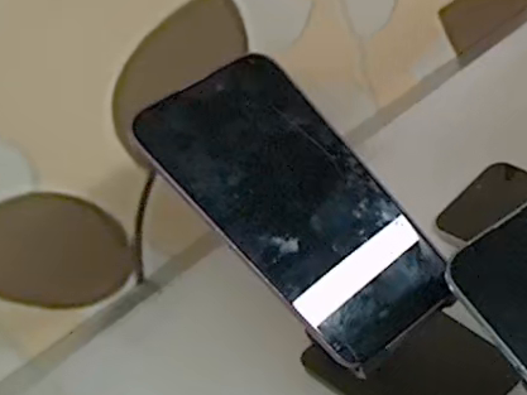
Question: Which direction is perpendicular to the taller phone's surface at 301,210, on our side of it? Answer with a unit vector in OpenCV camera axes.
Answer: (0.13, -0.21, -0.97)

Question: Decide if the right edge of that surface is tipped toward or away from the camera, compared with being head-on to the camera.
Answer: Away

